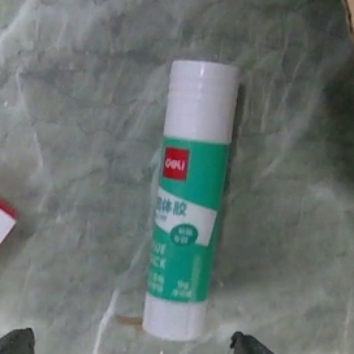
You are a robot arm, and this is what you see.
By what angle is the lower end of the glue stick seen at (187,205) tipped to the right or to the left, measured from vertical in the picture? 7° to the left
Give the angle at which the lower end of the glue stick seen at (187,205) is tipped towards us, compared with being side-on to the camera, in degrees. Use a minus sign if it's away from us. -8
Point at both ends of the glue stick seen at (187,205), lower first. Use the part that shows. (171,340) and (205,61)
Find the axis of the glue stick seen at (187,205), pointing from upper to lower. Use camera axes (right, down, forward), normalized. (-0.11, 0.99, 0.09)
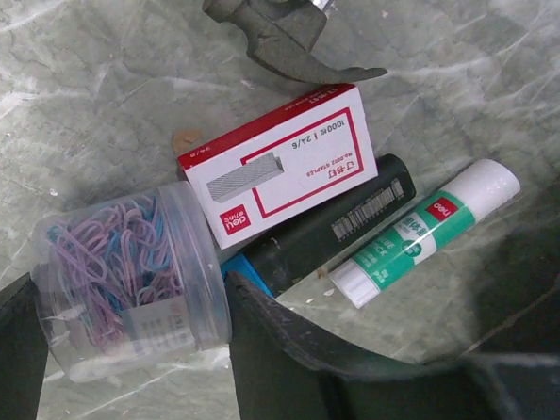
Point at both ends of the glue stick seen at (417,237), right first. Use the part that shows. (508,169) and (342,293)
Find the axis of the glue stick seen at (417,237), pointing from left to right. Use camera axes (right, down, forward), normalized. (0.76, -0.65, 0.05)
